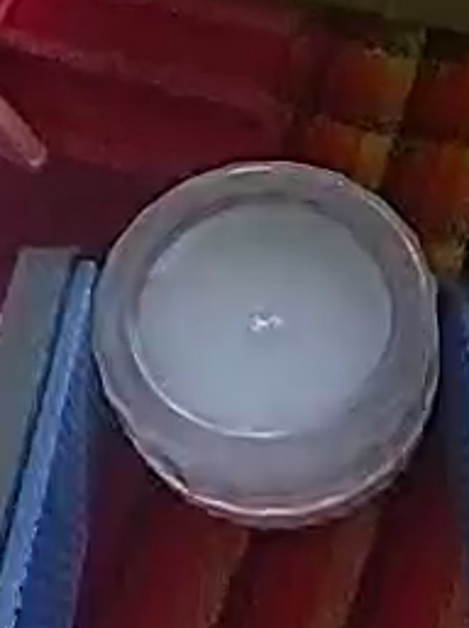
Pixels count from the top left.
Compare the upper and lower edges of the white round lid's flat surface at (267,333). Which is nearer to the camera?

lower

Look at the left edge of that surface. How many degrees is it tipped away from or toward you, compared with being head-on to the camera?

14° away

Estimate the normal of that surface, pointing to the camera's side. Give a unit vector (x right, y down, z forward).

(-0.26, -0.25, -0.93)

